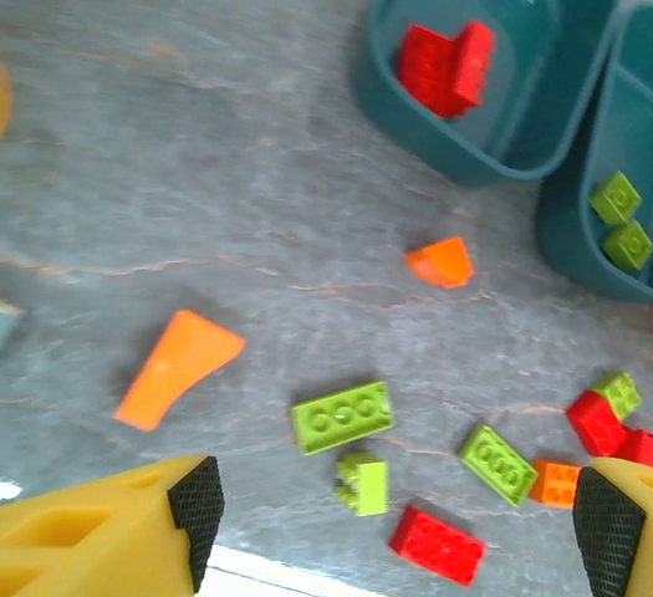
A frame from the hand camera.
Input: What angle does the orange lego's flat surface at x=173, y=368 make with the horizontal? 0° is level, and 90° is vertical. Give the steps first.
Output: Normal (right, down, forward): (0.30, -0.07, -0.95)
Up: (0.30, -0.07, -0.95)
Result: 0 degrees
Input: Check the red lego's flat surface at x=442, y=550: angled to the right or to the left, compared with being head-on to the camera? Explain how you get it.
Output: Normal (right, down, forward): (0.29, -0.12, -0.95)
Result: right
